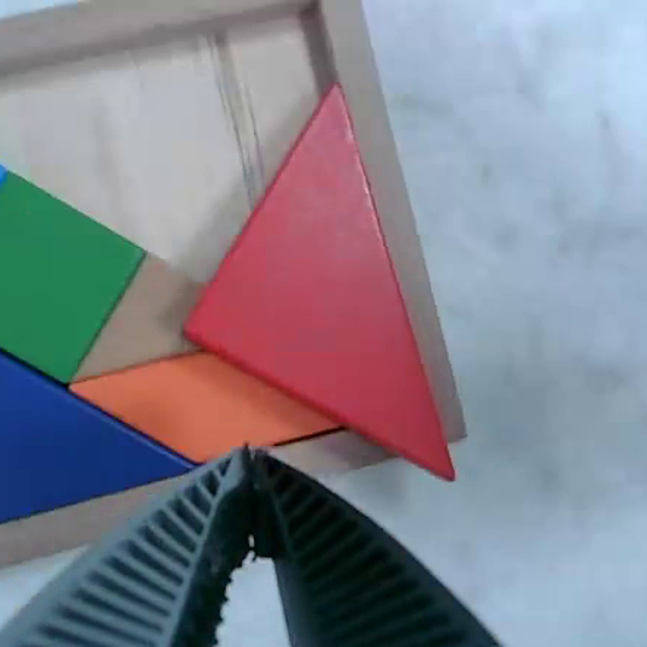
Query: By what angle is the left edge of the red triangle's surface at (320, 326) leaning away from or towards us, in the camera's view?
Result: 8° towards.
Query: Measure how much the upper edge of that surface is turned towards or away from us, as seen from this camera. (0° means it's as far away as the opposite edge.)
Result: 3° away.
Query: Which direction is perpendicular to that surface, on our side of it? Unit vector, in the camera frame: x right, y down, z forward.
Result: (0.14, -0.06, -0.99)
